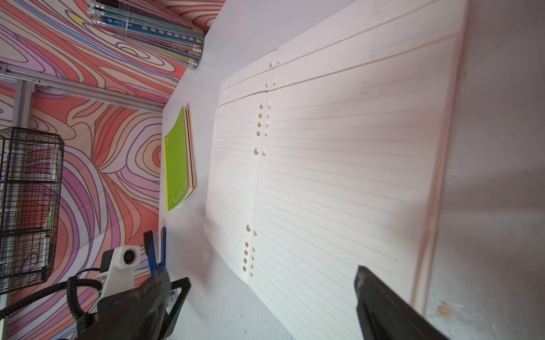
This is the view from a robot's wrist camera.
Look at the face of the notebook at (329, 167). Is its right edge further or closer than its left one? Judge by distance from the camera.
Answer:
Closer.
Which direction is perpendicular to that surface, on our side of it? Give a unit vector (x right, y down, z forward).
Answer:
x=-0.76, y=-0.06, z=-0.65
